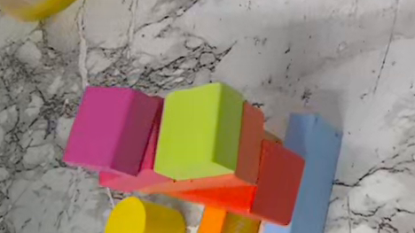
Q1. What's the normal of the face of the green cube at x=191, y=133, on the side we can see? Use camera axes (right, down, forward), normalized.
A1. x=-0.64, y=-0.32, z=-0.70

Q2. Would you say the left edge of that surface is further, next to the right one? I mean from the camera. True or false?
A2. True.

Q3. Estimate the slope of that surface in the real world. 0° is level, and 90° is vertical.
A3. 1 degree.

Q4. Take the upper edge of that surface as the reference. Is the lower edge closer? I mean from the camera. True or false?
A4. True.

